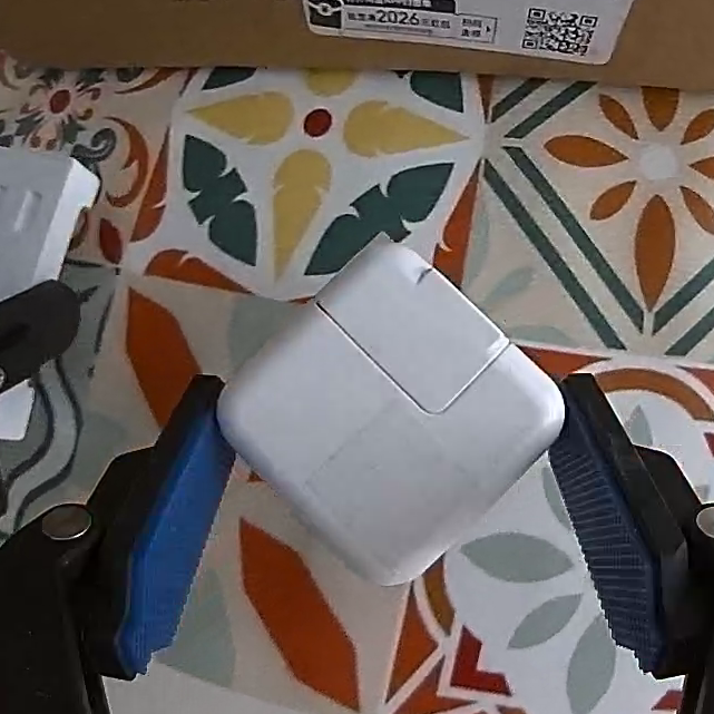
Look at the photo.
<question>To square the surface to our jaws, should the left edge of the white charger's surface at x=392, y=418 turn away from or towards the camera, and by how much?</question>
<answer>Turn it towards the camera by 4°.</answer>
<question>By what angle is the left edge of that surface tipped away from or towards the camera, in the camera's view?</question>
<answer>Away by 3°.</answer>
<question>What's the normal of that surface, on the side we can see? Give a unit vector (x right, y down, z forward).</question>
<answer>x=-0.11, y=-0.04, z=-0.99</answer>
